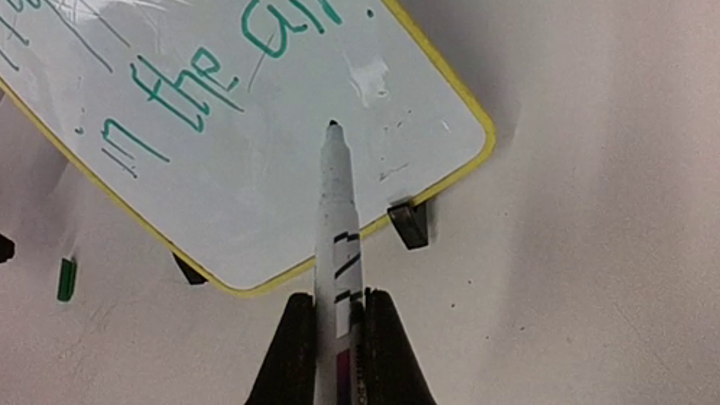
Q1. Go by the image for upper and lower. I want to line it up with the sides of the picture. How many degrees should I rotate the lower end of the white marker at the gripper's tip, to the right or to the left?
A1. 0 deg.

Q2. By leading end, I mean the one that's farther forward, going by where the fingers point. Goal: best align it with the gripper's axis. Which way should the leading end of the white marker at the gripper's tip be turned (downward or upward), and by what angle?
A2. Turn it 1 deg upward.

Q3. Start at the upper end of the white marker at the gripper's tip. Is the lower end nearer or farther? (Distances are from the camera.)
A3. Nearer.

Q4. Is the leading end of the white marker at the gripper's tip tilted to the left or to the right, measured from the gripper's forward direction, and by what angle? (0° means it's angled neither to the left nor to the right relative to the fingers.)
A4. 0 deg.

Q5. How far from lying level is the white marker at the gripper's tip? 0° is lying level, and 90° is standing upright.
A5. 24 deg.

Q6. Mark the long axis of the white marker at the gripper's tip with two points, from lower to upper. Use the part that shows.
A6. 338,404 and 337,122

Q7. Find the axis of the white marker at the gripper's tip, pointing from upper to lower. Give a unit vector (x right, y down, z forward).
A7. x=0.04, y=0.67, z=-0.74

